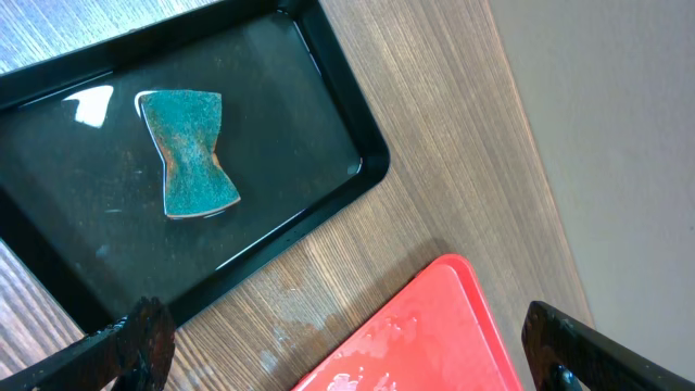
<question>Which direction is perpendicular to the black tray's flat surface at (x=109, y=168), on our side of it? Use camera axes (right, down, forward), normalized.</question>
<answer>x=0.49, y=0.02, z=-0.87</answer>
